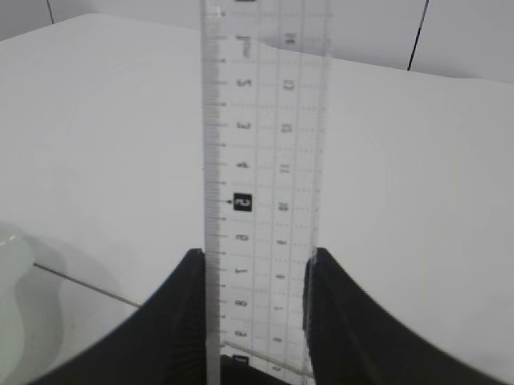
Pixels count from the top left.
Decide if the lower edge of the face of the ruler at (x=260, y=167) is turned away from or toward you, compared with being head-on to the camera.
Away from me
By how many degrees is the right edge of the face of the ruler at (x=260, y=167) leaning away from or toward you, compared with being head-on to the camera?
4 degrees toward me
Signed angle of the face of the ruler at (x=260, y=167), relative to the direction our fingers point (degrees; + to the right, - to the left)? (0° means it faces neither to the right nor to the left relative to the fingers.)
-6
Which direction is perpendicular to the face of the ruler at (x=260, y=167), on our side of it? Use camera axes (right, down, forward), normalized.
(-0.07, 0.29, -0.95)
